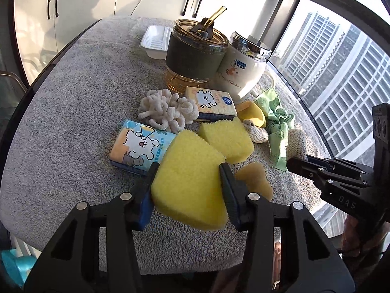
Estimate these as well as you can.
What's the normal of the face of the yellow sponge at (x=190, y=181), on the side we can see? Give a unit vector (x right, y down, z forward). x=0.39, y=-0.55, z=-0.74
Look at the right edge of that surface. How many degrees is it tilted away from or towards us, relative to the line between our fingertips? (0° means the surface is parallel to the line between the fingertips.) 20 degrees away
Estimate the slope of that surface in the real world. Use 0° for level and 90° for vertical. 7 degrees
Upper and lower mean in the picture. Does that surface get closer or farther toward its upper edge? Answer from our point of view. farther
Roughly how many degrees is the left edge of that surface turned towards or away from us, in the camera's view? 23 degrees towards
